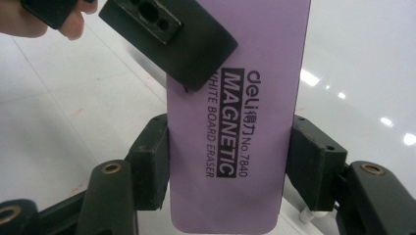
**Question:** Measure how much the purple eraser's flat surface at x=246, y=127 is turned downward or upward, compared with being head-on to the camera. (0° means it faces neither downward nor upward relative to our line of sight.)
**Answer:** Down by 16°

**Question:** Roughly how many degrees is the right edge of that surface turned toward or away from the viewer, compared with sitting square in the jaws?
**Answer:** Away by 2°

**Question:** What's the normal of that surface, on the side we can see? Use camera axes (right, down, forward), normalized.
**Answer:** (0.04, 0.22, -0.98)

